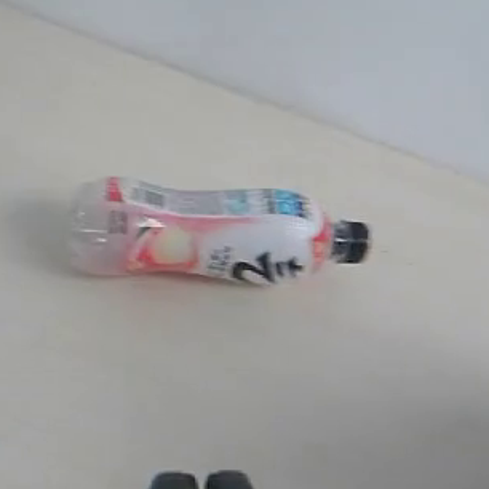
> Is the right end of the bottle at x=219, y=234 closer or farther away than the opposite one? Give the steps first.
Ends: right x=369, y=241; left x=71, y=227
Axis, left to right (right, down, forward): (0.97, 0.05, 0.22)
Result: Farther away.
